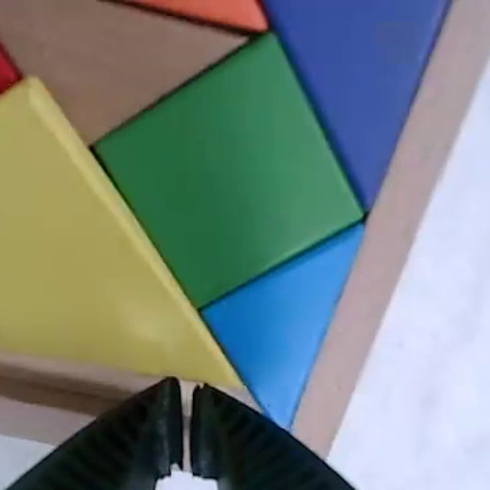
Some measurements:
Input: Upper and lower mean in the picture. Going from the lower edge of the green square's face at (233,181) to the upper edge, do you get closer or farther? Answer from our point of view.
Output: Closer.
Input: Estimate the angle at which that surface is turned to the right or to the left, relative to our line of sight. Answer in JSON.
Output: {"direction": "right", "degrees": 1}
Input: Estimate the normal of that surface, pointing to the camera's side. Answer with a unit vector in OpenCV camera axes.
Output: [0.04, 0.26, -0.96]
